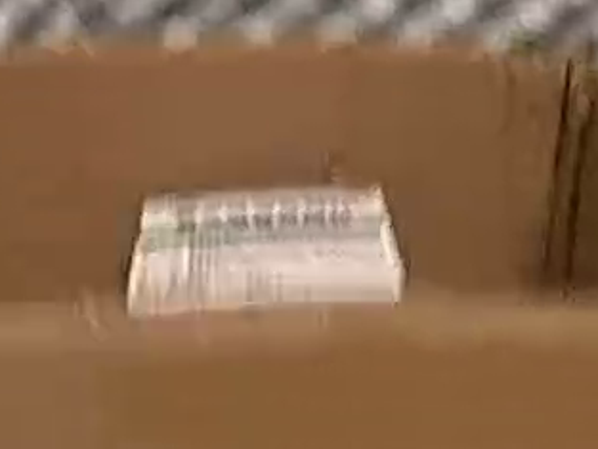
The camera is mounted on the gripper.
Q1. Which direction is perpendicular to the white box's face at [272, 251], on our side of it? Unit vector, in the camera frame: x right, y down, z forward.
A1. (-0.03, -0.92, -0.39)

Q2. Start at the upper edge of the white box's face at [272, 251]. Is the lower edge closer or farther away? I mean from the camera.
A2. Closer

